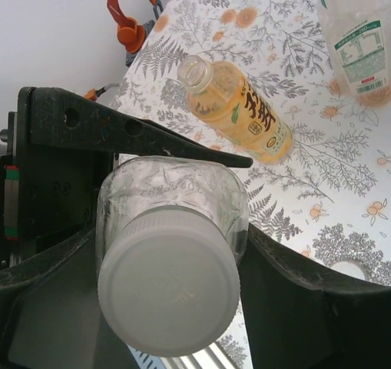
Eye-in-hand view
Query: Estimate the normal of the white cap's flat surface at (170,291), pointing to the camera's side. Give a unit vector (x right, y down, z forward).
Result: (0.09, 0.12, -0.99)
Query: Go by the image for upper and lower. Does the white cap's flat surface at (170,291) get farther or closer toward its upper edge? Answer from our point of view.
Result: closer
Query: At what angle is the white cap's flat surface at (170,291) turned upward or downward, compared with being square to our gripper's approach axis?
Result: 43° up
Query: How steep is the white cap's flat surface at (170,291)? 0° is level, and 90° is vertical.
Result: 44°
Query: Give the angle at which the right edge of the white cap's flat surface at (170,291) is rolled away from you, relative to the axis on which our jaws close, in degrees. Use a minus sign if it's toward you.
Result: 1
